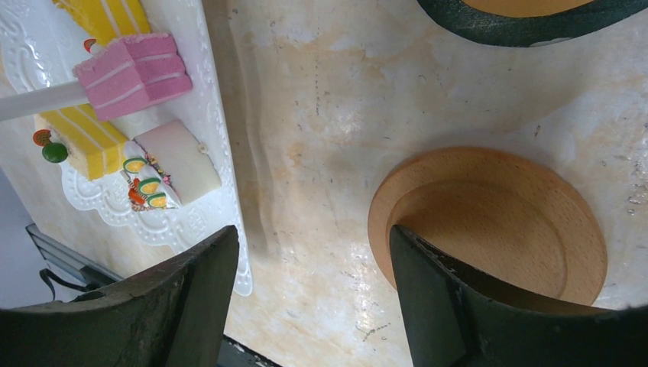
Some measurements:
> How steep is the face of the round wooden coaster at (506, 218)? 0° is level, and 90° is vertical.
6 deg
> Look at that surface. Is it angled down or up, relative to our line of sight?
down
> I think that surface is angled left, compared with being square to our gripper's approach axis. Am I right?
yes
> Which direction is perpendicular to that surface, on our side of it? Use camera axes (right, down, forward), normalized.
(-0.51, 0.33, -0.79)
